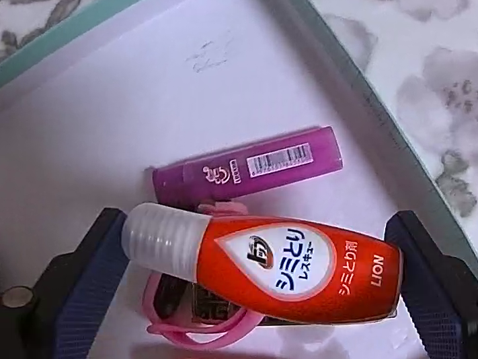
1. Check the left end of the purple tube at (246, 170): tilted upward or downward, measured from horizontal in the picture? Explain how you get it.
Ends: left (153, 193); right (338, 145)
Result: Downward
